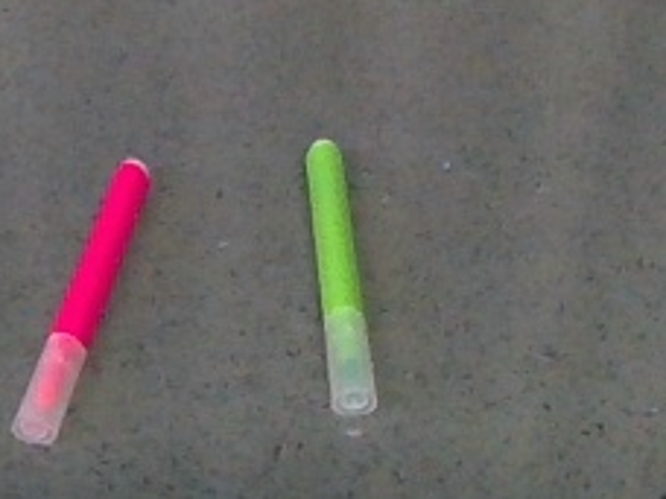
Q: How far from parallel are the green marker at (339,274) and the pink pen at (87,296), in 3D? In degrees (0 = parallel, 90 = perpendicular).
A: 12 degrees
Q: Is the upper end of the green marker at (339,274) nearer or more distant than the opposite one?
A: More distant
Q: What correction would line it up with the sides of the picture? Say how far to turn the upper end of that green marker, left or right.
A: Turn it right by 7 degrees
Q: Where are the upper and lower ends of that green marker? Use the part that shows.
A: (322,140) and (356,416)
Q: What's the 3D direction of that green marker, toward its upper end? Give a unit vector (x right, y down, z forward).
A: x=-0.08, y=-0.72, z=0.69
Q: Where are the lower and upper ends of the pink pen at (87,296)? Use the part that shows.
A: (30,443) and (140,160)
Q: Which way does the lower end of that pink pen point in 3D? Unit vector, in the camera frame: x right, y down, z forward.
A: x=-0.13, y=0.72, z=-0.68
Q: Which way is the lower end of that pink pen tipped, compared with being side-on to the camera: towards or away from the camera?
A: Towards the camera
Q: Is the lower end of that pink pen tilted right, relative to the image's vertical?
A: No
